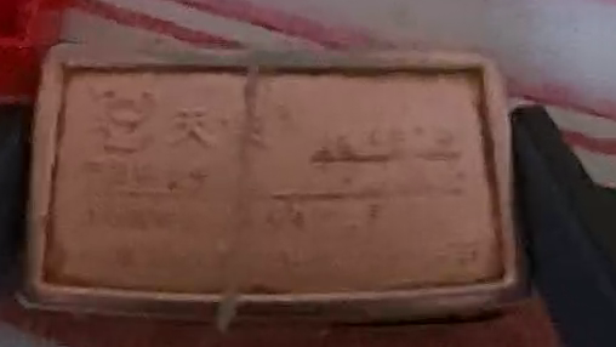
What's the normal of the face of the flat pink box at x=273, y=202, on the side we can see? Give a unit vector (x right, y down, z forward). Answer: (0.06, -0.27, -0.96)
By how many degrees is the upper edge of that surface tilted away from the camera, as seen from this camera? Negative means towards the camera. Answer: 14
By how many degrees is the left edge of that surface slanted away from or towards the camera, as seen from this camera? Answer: 1 degree towards.
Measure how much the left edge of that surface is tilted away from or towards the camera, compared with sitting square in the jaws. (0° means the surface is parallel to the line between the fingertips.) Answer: 0 degrees.
